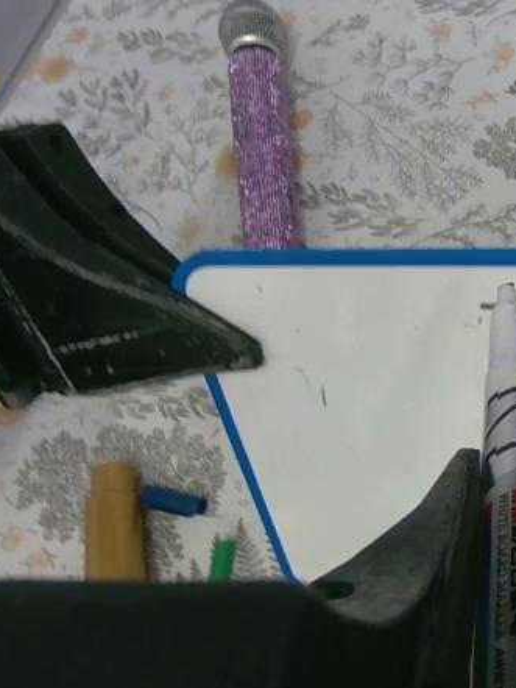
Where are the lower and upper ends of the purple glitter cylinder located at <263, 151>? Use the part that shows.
<272, 248> and <253, 45>
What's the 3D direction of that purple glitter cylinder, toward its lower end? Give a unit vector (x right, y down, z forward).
x=0.07, y=0.92, z=-0.39
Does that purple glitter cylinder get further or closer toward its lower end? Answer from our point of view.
Closer
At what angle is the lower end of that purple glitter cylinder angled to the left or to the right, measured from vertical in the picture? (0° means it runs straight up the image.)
To the right by 5°
